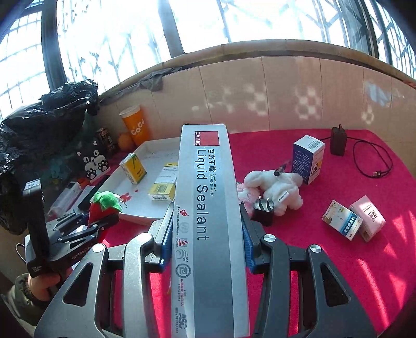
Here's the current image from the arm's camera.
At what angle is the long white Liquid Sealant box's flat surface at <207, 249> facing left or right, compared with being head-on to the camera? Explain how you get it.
Normal (right, down, forward): [0.05, -0.68, -0.73]
Result: 3° right
